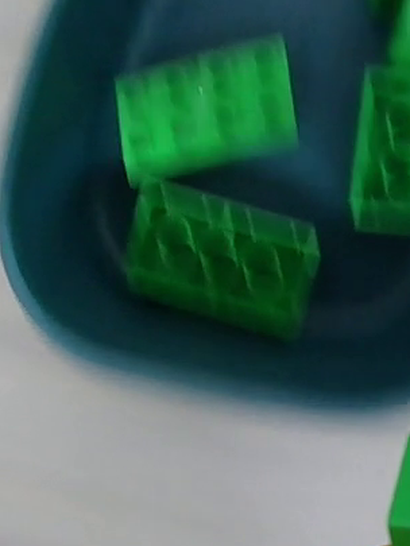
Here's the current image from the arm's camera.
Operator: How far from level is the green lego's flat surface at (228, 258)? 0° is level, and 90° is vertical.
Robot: 6°
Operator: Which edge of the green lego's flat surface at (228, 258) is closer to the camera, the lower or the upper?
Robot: the upper edge
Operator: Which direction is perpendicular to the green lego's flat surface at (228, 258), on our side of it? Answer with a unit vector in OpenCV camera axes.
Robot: (-0.16, 0.20, -0.97)
